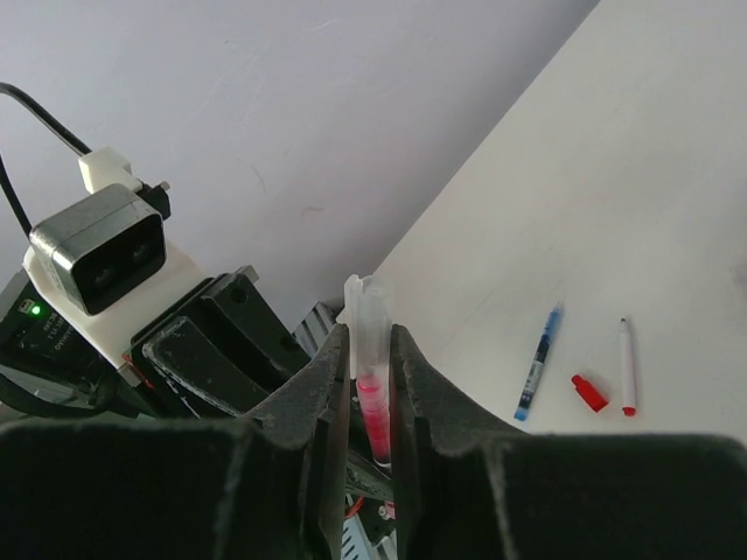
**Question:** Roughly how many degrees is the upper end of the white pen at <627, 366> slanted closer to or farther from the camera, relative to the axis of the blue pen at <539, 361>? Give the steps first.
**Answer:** Ends: upper <624, 319>; lower <630, 416>
Axis, lower to upper (right, down, forward): (0.23, -0.82, 0.52)
Other ends: upper <559, 303>; lower <519, 420>
Other axis, lower to upper: (0.42, -0.86, 0.29)
Result: 7° farther

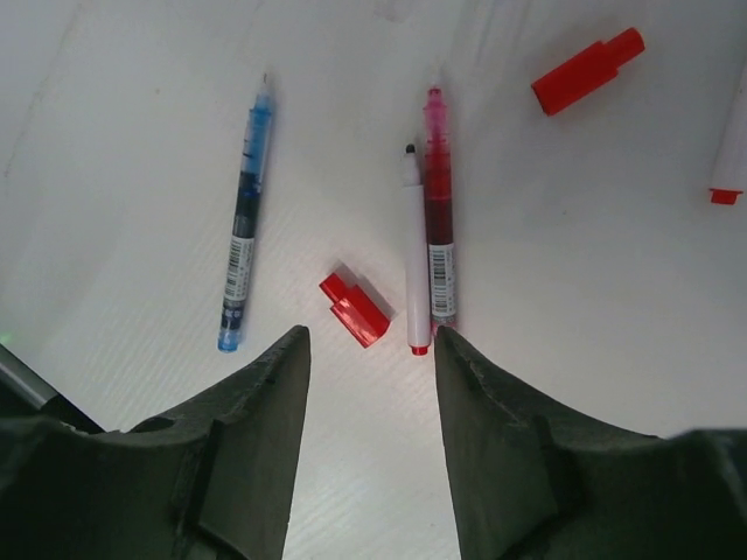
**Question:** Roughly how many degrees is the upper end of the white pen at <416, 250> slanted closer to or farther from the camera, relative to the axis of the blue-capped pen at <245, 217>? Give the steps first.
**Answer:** Ends: upper <410, 144>; lower <421, 355>
Axis, lower to upper (right, down, forward): (-0.07, -0.96, -0.26)
Other ends: upper <265, 75>; lower <227, 352>
Other axis, lower to upper: (0.22, -0.92, -0.32)
Result: 2° farther

